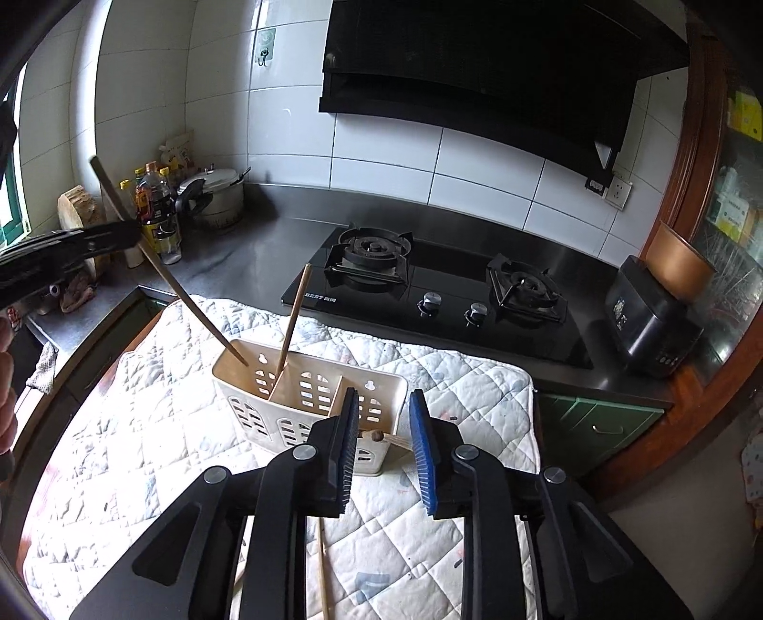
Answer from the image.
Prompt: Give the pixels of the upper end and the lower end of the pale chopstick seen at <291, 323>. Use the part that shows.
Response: <310, 263> and <276, 383>

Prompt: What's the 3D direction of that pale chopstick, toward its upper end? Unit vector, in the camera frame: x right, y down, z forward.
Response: [0.36, -0.89, -0.27]

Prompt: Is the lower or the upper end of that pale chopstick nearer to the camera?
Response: Upper

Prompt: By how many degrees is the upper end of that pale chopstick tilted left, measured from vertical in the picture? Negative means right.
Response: -16

